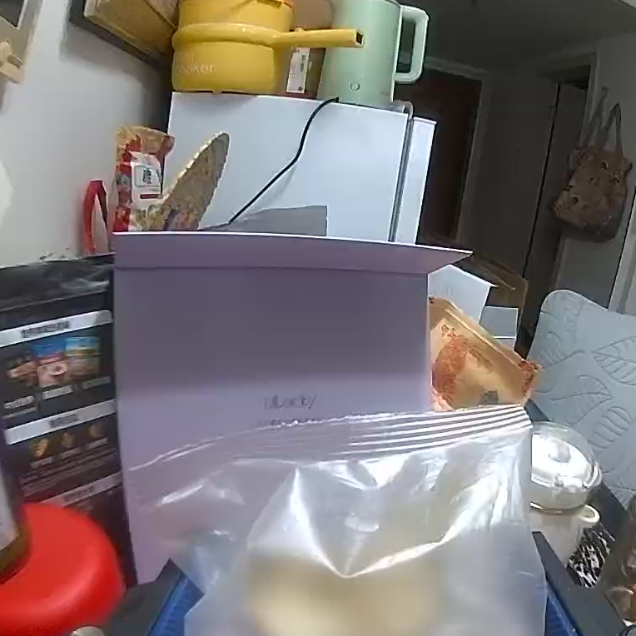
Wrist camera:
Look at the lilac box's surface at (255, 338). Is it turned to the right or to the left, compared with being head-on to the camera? right
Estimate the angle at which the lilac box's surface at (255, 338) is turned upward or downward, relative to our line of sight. 4 deg up
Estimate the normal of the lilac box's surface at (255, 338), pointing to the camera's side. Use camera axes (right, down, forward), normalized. (0.36, -0.10, -0.93)
